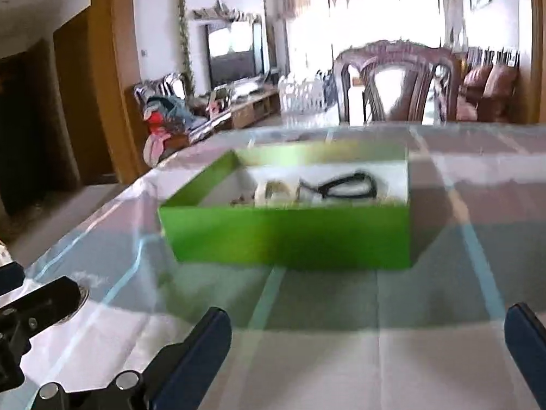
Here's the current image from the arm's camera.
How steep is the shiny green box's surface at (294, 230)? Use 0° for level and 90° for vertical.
90°
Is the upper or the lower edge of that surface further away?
Lower
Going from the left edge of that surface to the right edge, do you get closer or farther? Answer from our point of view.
Closer
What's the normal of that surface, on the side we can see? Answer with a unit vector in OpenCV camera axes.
x=-0.32, y=0.48, z=-0.82
